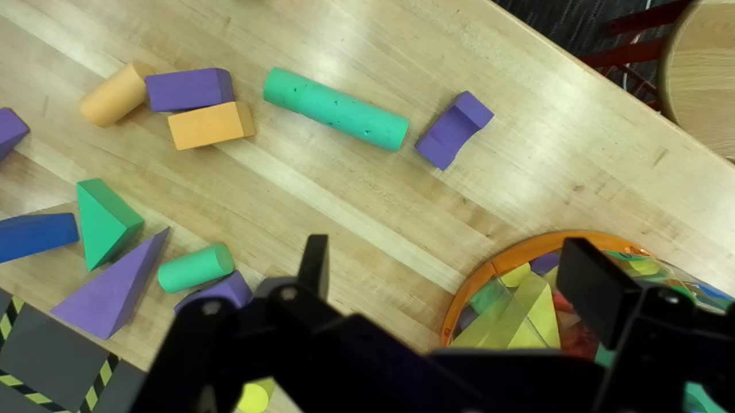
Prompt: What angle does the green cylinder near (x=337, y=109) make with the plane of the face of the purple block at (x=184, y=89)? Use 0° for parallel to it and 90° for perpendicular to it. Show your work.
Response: Ends: right (x=403, y=138); left (x=267, y=78)
Axis, left to right (right, down, forward): [0.91, 0.41, -0.02]
Other normal: [-0.03, 0.17, -0.98]
Result: 4°

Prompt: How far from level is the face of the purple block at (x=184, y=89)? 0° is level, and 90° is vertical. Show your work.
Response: Normal (right, down, forward): [-0.03, 0.17, -0.98]
Up: [-0.04, 0.18, -0.98]
Result: 1°

